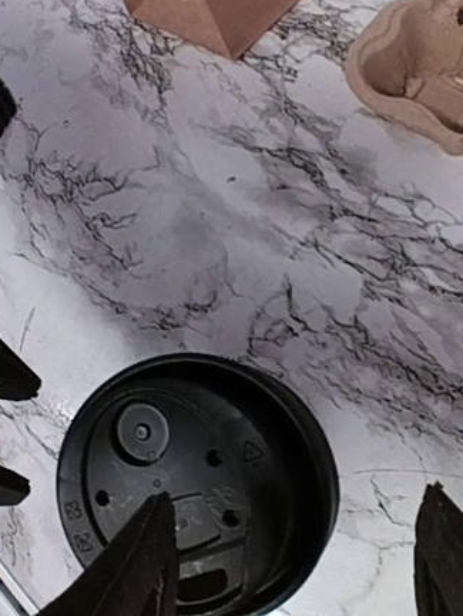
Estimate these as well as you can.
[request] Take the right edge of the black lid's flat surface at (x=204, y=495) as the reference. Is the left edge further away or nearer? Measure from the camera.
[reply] Further away
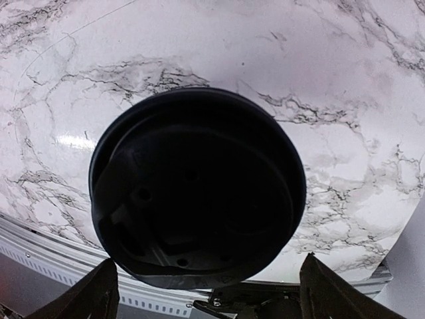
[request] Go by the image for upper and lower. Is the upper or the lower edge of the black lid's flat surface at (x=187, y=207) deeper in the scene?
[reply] Lower
